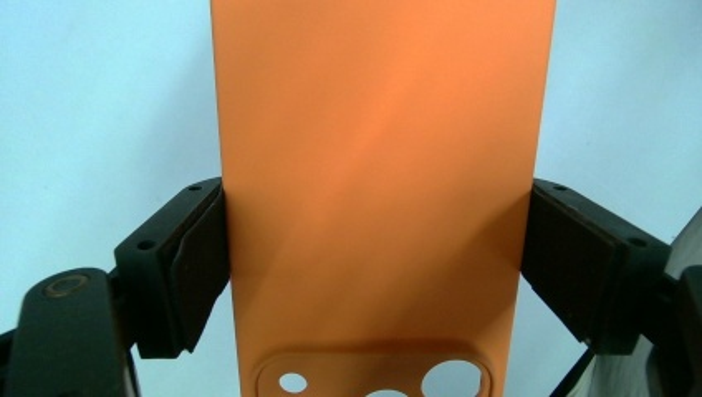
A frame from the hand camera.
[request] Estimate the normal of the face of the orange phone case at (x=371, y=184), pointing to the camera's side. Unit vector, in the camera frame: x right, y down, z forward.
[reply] (0.02, 0.24, -0.97)
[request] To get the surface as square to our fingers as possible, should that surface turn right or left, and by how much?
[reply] Turn it 1° left
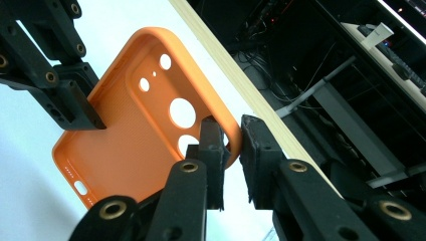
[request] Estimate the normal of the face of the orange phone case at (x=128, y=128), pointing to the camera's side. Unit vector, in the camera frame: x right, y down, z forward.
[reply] (-0.34, 0.32, -0.89)
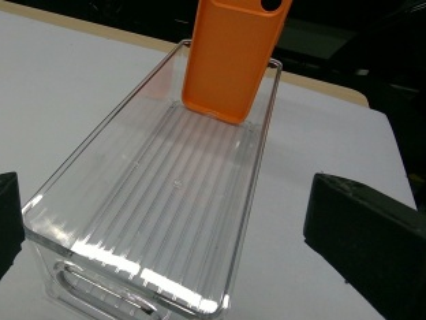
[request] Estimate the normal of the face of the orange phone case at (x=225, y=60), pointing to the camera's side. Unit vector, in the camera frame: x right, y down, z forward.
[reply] (-0.27, 0.57, -0.78)
